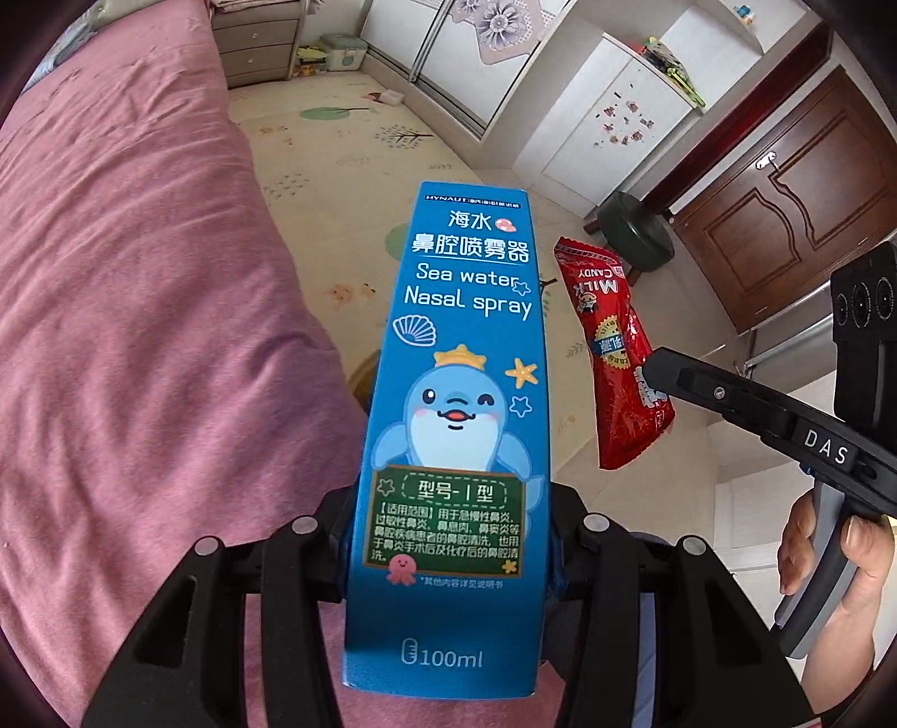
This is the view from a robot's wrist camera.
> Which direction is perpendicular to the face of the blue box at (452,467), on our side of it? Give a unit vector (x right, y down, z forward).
x=0.02, y=-0.49, z=-0.87
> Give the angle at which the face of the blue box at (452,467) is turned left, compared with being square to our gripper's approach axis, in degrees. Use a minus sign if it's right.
-1
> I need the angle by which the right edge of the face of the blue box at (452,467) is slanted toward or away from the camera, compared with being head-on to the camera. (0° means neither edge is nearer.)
2 degrees away
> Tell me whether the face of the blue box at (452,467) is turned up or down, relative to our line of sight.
up
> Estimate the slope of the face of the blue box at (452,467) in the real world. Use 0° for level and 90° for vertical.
22 degrees
